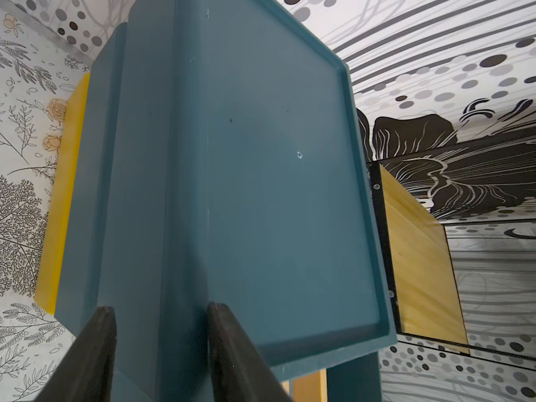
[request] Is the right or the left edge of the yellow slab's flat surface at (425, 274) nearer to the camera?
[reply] left
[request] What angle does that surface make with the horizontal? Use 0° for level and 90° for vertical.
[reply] 1°
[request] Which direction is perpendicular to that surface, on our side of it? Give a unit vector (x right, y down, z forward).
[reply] (0.83, -0.14, -0.54)
